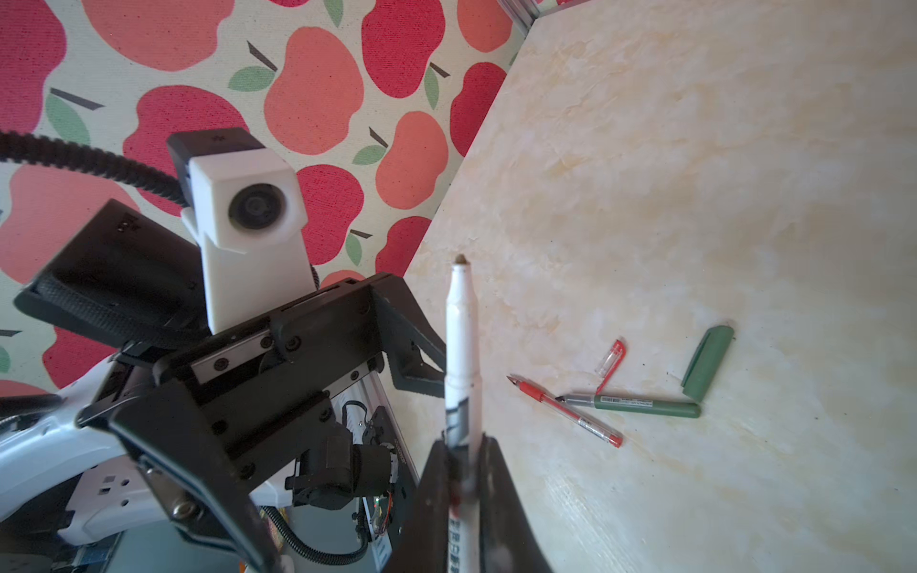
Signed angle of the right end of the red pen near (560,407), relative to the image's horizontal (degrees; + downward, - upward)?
32
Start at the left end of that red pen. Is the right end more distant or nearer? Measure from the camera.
Nearer.
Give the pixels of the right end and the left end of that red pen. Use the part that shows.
(621,445) and (507,375)
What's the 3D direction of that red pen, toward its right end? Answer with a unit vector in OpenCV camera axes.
x=0.58, y=0.20, z=-0.79
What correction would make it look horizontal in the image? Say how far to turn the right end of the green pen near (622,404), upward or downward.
Turn it 6° up.
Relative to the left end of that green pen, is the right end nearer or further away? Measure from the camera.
Nearer.
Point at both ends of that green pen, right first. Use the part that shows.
(700,411) and (556,397)
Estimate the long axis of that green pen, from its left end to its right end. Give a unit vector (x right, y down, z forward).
x=0.69, y=-0.14, z=-0.71
